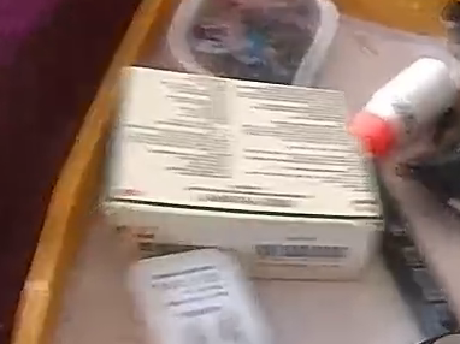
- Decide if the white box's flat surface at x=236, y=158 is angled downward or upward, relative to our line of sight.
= up
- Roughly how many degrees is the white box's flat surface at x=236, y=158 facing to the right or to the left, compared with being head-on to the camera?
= 10 degrees right
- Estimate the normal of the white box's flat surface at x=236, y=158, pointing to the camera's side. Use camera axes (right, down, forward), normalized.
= [0.12, -0.65, -0.75]
